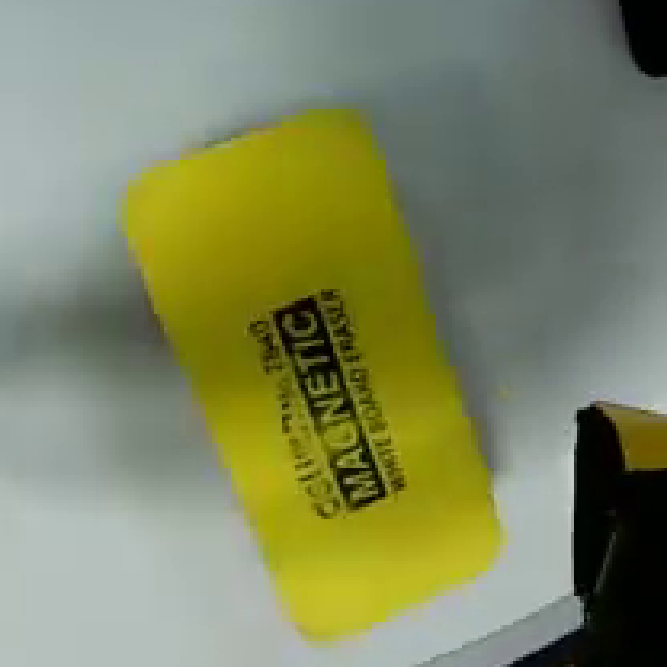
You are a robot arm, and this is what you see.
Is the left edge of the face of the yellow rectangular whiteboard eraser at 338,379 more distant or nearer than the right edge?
Nearer.
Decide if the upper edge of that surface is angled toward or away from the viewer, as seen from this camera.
Toward the viewer.
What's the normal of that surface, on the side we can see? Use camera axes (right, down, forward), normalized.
x=0.21, y=0.18, z=-0.96
